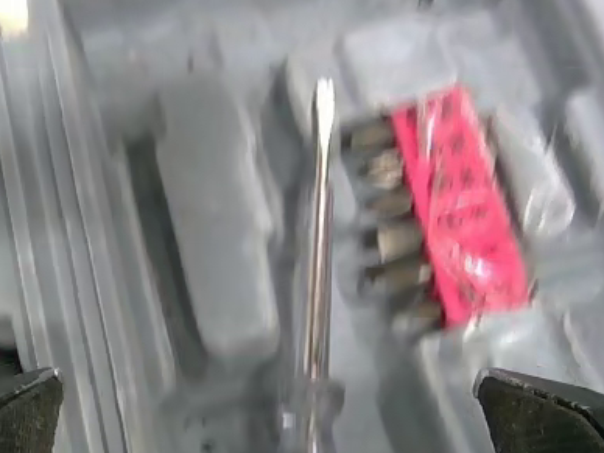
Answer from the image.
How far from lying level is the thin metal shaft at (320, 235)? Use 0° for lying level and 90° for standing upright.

3°

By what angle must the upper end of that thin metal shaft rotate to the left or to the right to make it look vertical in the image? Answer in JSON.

{"turn": "left", "degrees": 2}

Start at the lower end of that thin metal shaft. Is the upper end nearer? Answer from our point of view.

No

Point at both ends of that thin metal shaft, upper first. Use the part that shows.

(325, 80) and (315, 380)

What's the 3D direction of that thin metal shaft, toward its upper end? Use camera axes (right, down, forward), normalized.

[0.03, -0.94, 0.33]

